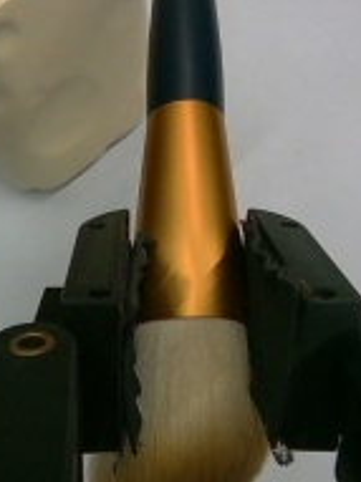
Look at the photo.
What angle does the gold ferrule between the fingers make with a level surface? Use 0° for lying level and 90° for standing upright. 2 degrees
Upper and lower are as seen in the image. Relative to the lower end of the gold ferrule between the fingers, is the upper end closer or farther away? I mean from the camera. farther away
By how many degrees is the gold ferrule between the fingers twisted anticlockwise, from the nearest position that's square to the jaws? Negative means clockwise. 1
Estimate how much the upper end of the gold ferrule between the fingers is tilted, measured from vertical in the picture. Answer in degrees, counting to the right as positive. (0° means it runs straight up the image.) -3
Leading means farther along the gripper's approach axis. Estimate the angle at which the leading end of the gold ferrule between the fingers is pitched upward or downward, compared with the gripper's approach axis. 47 degrees upward
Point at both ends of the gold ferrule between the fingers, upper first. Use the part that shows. (182,101) and (196,324)
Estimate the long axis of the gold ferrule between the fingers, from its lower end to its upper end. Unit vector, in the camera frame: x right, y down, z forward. [-0.05, -0.91, 0.42]
